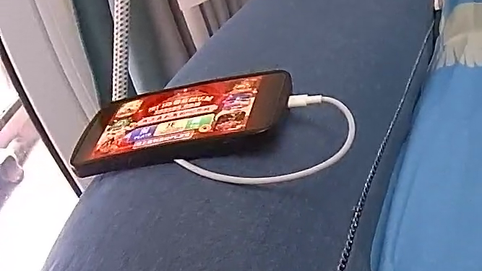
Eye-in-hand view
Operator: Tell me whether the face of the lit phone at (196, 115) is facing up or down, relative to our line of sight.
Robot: up
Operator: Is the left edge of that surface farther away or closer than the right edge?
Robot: farther away
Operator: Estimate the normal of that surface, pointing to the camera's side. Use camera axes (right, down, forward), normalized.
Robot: x=-0.24, y=-0.80, z=-0.54
